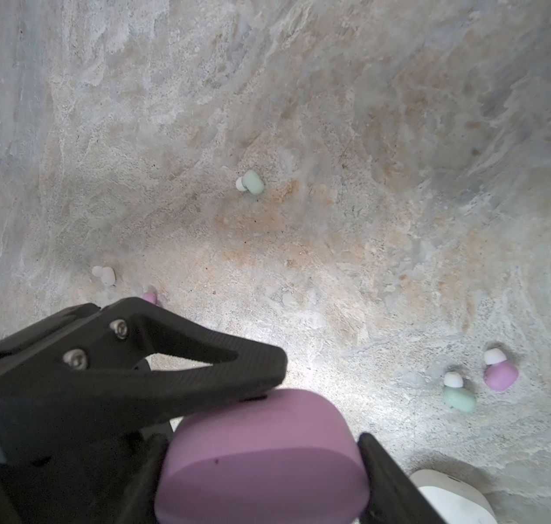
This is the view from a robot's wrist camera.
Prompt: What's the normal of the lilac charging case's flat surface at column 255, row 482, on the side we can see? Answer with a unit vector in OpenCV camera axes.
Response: [0.08, 0.22, -0.97]

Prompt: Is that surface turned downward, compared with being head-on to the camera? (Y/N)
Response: Y

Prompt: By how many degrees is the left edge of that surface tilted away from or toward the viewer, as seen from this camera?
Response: Toward by 1 degree.

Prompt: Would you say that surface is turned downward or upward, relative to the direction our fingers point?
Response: Up.

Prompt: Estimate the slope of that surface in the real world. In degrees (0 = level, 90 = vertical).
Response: 26 degrees.

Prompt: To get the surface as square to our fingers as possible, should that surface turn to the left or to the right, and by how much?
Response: 0 degrees.

